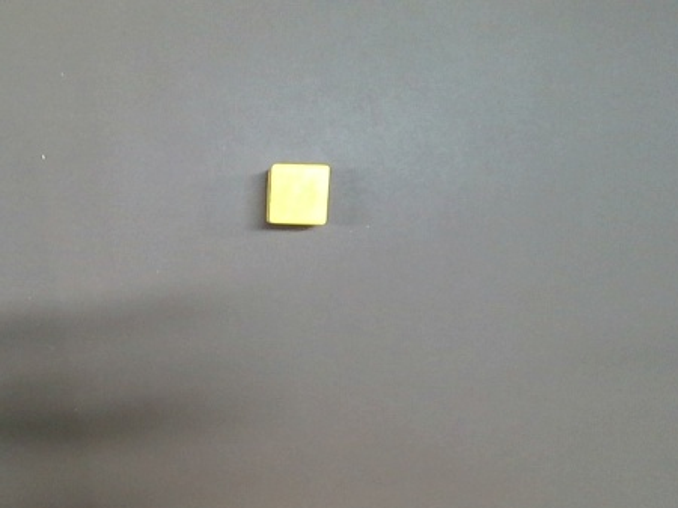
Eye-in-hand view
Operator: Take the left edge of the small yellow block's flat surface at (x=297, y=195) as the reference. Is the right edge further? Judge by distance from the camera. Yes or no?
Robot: yes
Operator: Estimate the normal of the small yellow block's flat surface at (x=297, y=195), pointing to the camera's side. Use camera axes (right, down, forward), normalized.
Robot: (0.22, 0.03, -0.98)
